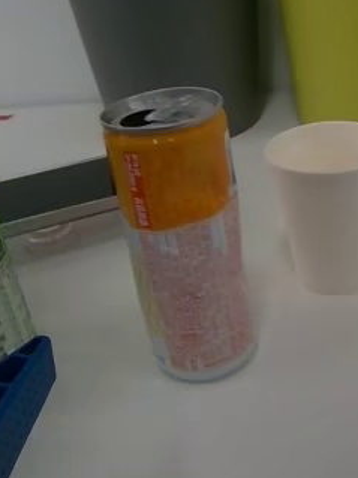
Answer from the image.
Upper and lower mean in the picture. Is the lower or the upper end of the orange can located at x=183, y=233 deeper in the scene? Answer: Lower
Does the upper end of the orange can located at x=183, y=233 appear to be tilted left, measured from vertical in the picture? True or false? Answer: True
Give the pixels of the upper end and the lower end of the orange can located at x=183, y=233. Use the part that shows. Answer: x=160, y=89 and x=208, y=381
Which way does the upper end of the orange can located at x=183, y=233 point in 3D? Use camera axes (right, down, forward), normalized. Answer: (-0.15, -0.85, -0.51)
